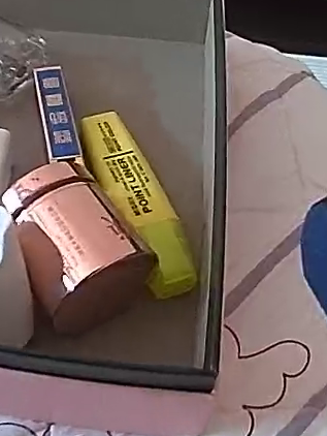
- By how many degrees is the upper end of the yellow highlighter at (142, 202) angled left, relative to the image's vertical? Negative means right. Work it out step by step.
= Ends: upper (92, 112); lower (192, 291)
Result: 29
